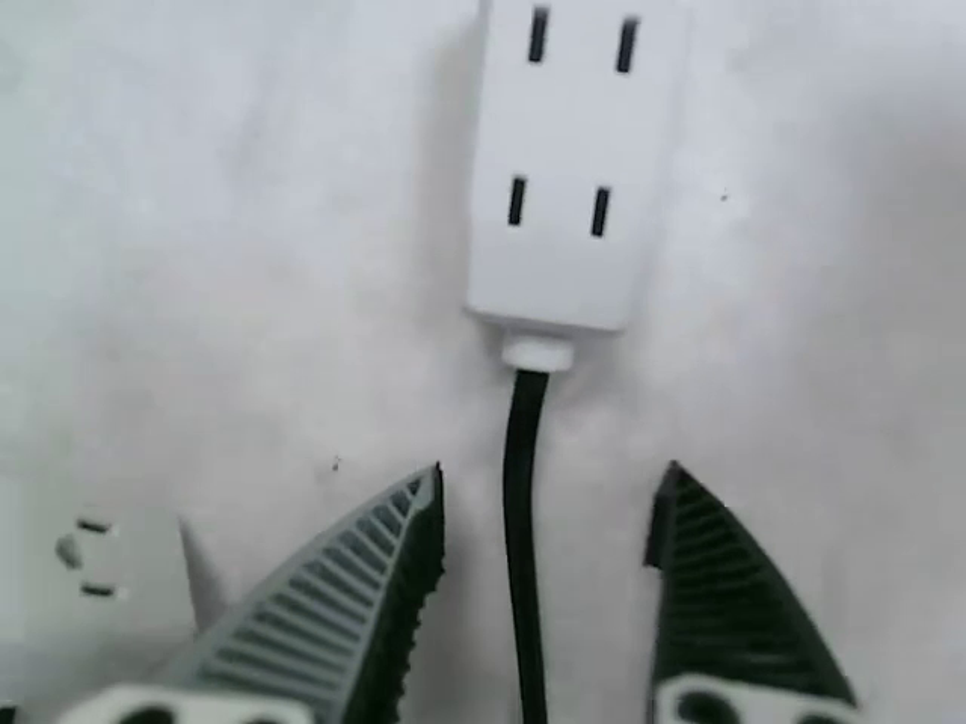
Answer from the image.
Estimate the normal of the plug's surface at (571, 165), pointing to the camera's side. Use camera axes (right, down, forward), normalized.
[-0.06, 0.23, -0.97]

